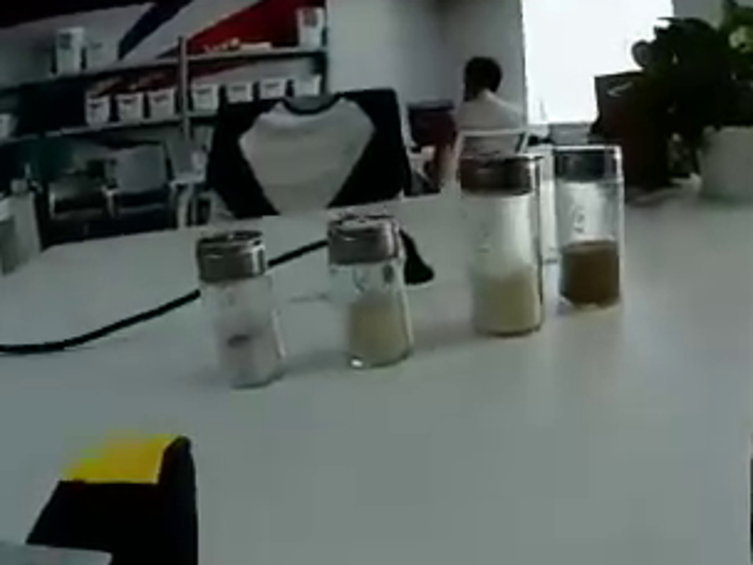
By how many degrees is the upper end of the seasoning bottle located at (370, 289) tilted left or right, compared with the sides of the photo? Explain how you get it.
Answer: Ends: upper (353, 214); lower (388, 364)
Result: 13 degrees left.
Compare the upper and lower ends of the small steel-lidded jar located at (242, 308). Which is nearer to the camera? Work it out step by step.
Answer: Ends: lower (259, 384); upper (228, 231)
Axis, upper to lower (right, down, forward): (0.13, 0.96, 0.24)
Result: Upper.
